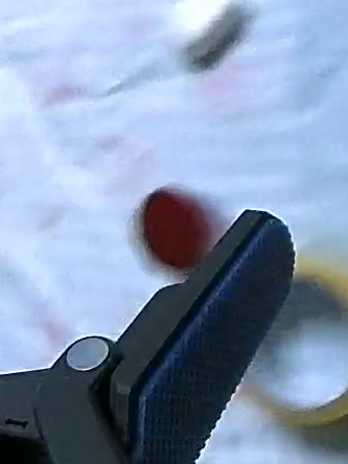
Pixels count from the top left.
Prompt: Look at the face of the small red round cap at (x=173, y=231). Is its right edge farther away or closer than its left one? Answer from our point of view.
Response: closer

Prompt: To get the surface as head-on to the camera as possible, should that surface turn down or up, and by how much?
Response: 0 degrees

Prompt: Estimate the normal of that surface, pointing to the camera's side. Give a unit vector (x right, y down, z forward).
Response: x=-0.50, y=0.00, z=-0.87

